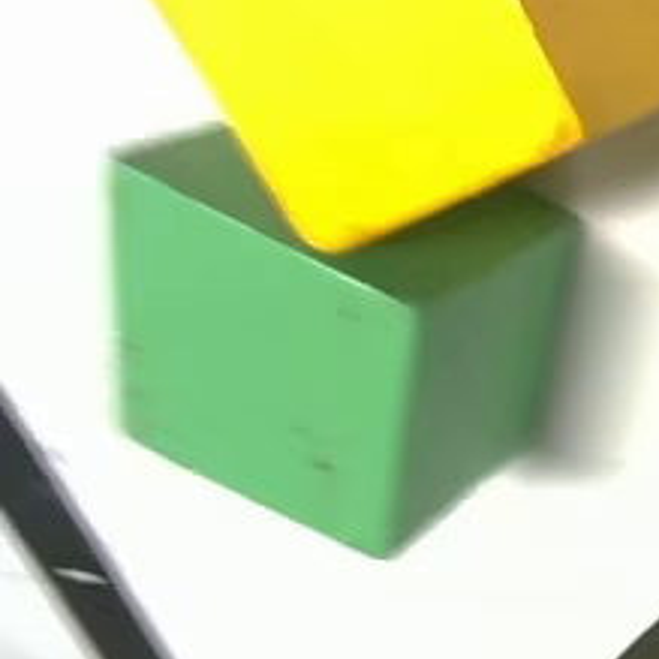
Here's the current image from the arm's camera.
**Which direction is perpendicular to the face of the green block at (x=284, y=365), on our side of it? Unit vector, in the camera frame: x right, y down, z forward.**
x=-0.57, y=0.35, z=-0.75

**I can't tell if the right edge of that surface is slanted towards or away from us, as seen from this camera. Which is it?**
towards

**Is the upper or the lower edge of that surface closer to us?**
upper

